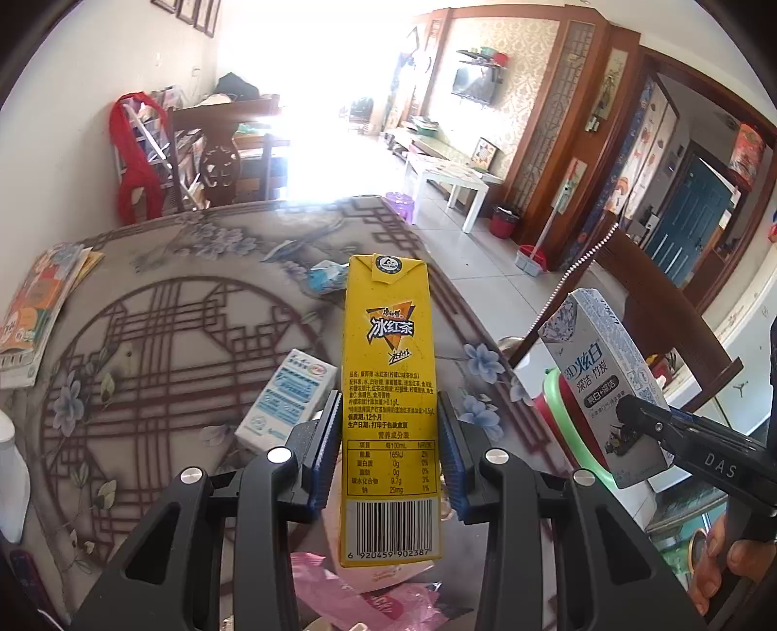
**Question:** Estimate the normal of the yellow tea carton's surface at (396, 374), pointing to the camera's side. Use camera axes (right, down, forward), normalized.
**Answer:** x=0.15, y=-0.45, z=-0.88

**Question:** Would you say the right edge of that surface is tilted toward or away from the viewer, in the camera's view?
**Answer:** away from the viewer

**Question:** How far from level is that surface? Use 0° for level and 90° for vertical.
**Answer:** 17°

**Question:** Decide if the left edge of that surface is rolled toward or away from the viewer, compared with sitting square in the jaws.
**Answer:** toward the viewer

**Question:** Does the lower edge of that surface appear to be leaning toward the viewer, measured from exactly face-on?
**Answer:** yes

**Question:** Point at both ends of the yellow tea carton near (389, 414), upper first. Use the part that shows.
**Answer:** (389, 253) and (389, 572)

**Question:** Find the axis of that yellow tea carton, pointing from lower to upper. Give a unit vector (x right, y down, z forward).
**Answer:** x=0.00, y=-0.88, z=0.48

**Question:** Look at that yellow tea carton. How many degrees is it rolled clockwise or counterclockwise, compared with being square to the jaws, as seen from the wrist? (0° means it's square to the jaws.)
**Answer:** 0°

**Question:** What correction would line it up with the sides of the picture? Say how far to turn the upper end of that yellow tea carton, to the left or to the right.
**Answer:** 0°

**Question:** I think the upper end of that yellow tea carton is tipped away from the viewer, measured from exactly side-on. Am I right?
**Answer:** yes

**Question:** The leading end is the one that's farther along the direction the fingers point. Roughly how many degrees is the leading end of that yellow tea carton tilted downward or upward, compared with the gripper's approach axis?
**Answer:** upward by 48°

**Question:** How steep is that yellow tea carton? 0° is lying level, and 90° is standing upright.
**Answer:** 15°

